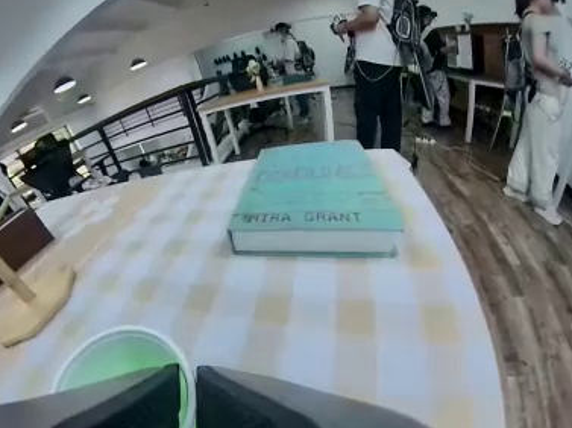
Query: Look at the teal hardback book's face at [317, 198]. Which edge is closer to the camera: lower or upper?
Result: the lower edge
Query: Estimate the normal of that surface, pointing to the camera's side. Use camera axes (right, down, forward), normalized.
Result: x=-0.07, y=-0.83, z=-0.56
